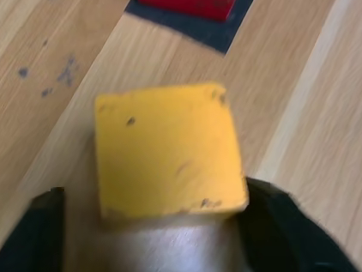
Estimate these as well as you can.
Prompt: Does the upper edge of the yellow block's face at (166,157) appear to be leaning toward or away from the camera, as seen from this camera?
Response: away

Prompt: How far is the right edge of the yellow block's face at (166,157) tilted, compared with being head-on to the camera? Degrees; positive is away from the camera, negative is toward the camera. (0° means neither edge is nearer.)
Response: 5

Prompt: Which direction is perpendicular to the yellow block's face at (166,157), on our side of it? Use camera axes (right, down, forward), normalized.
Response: (0.11, -0.34, -0.93)

